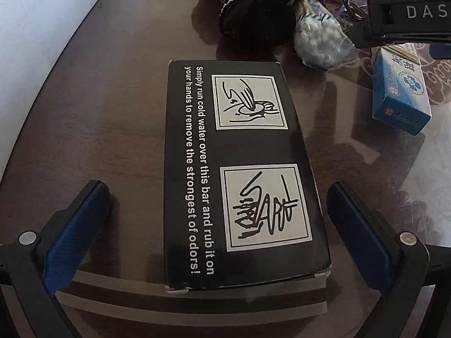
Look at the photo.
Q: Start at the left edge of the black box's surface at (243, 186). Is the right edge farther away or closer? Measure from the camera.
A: Farther away.
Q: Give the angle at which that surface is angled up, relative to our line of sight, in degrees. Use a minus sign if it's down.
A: 20
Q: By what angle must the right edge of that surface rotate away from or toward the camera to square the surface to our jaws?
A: Turn it 3 degrees toward the camera.
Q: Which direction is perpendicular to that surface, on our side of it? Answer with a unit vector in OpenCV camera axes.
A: (0.10, -0.40, -0.91)
